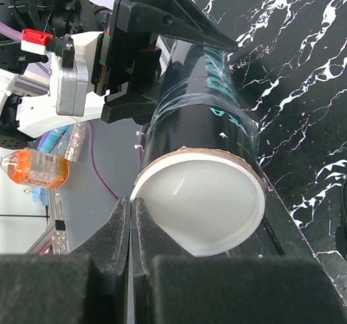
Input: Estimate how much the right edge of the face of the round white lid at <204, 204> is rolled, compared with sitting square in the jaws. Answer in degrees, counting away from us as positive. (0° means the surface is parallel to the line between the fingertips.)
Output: -8
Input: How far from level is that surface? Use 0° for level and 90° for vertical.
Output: 55°.
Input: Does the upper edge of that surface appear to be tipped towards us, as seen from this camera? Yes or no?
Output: Yes.
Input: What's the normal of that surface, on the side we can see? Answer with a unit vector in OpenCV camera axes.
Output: (-0.02, 0.40, -0.91)
